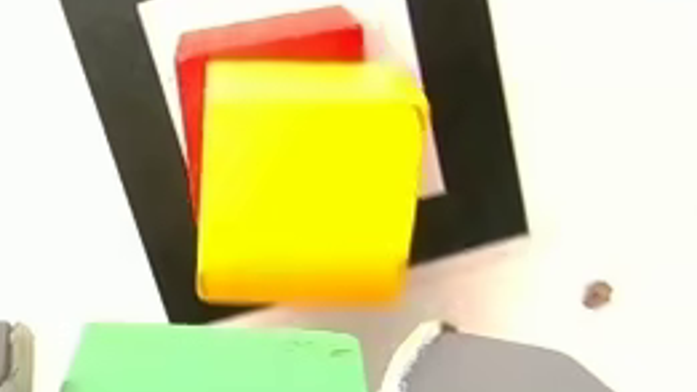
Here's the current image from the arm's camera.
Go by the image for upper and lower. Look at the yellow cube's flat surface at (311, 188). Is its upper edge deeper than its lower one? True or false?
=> false
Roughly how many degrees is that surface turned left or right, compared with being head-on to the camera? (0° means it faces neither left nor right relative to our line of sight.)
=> 5° right
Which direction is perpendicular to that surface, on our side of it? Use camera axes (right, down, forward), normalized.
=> x=0.11, y=0.29, z=-0.95
